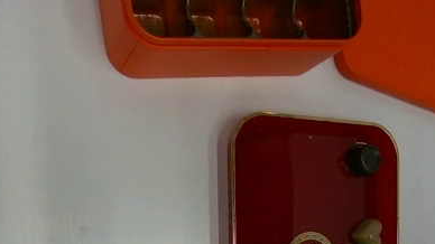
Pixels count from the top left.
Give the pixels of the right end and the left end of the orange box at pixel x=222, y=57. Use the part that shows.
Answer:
x=351, y=56 and x=100, y=59
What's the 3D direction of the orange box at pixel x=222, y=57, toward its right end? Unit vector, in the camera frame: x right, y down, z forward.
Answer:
x=0.90, y=-0.04, z=0.43
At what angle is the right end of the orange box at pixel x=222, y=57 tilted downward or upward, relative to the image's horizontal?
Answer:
Upward by 1°
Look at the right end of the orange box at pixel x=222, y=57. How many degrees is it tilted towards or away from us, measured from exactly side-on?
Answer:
Away from us by 28°
